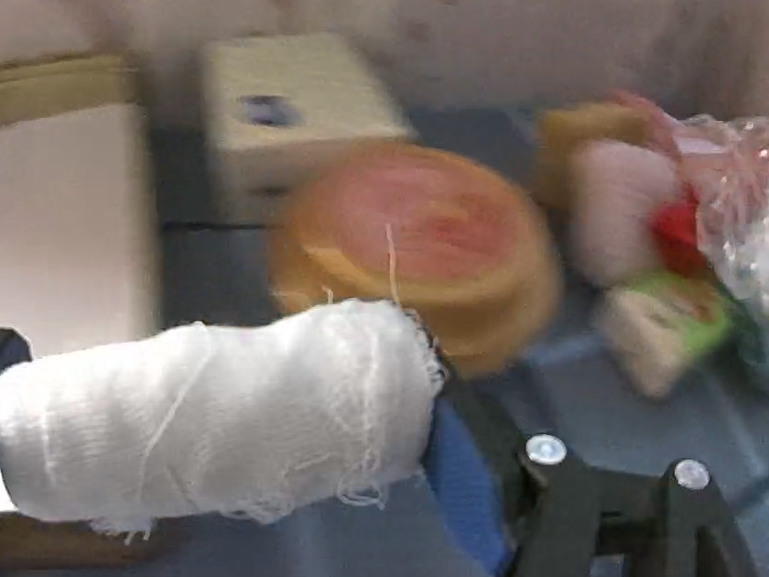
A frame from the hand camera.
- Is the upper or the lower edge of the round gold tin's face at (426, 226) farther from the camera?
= The upper edge.
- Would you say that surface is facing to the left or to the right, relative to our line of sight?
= To the right.
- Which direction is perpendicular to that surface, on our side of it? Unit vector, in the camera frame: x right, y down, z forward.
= [0.16, -0.67, -0.72]
